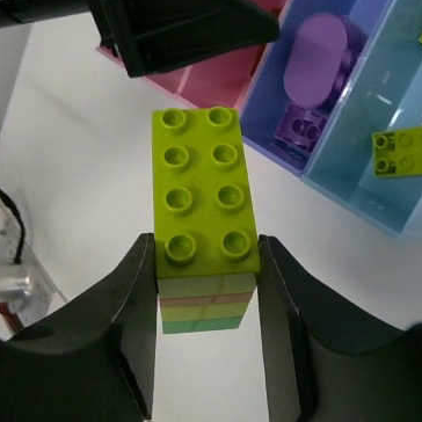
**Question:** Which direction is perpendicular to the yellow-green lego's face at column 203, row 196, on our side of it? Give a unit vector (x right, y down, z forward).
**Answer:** (0.03, -0.52, -0.85)

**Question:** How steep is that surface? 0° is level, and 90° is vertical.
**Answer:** 52°

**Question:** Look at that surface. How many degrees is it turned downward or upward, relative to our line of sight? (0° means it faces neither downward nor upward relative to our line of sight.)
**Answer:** 33° upward

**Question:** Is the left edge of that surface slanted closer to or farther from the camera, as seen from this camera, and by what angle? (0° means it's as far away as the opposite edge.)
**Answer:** 1° closer to the camera

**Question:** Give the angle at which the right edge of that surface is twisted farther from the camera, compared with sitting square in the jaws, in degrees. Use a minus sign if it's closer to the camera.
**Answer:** 3

